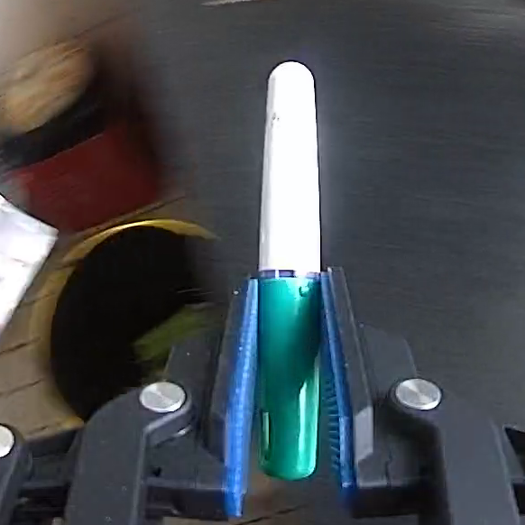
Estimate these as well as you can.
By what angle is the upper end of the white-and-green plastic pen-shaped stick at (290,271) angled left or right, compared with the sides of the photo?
1° right
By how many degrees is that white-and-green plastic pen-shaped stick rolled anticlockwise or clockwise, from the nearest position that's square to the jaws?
1° clockwise
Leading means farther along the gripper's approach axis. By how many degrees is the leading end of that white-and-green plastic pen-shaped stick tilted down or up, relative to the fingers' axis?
49° up
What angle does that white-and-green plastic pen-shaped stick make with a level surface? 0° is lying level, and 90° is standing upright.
6°
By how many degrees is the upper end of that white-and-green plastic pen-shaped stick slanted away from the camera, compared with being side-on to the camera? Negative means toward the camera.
16
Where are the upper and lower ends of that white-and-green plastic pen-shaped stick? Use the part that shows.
(293,62) and (287,479)
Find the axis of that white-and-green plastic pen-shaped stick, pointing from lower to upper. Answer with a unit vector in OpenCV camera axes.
[0.03, -0.97, 0.25]
